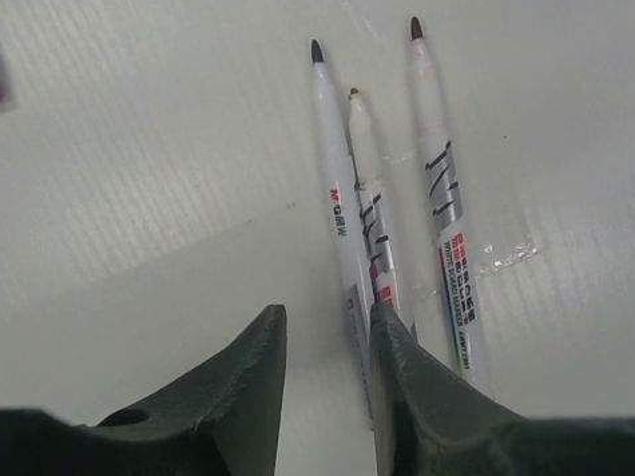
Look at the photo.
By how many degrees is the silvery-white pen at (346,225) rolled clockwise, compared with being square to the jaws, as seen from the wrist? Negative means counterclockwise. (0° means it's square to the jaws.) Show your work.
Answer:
Ends: upper (317,40); lower (374,410)
Axis, lower to upper (right, down, forward): [-0.16, -0.97, -0.17]
Fingers: [0.04, -0.75, 0.66]
Result: -11
